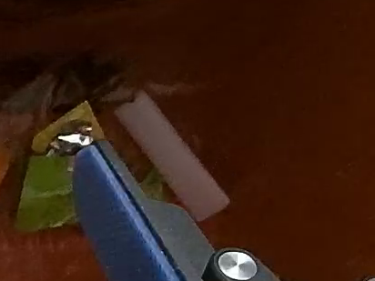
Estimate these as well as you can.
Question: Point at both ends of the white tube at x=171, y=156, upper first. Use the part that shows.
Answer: x=123, y=99 and x=218, y=214

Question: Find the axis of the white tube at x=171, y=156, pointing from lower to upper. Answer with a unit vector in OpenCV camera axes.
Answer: (-0.64, -0.75, -0.18)

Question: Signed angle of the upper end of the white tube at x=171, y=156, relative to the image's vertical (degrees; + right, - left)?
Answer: -39

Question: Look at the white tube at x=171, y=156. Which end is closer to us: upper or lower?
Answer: Upper.

